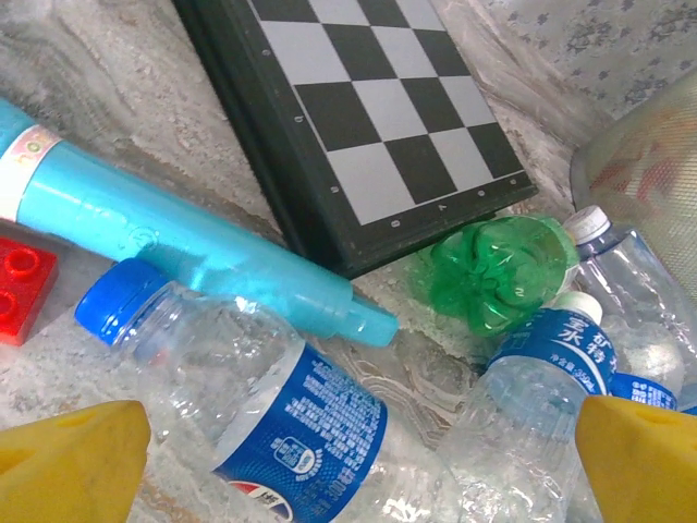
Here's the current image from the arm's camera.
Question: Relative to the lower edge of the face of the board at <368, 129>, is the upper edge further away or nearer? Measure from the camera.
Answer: further away

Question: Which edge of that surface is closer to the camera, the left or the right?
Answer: left

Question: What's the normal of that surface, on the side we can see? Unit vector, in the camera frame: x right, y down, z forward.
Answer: x=0.50, y=-0.35, z=-0.79

